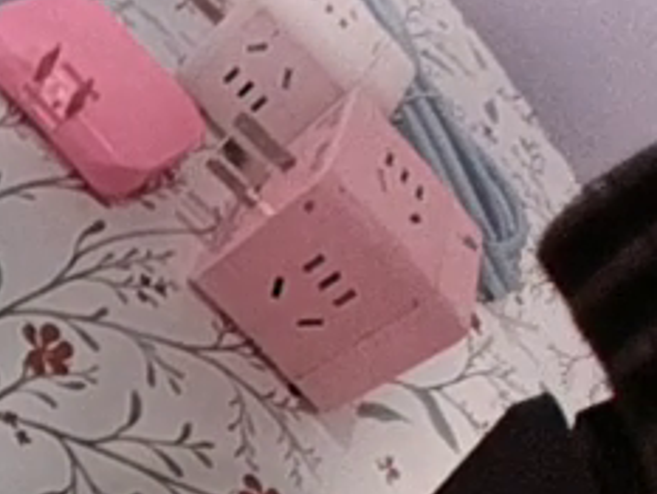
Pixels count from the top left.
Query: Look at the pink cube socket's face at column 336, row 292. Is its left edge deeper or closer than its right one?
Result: deeper
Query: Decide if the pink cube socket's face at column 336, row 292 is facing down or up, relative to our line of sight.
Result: down
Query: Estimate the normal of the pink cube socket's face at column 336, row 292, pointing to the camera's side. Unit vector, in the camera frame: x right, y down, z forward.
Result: [-0.22, 0.50, -0.83]
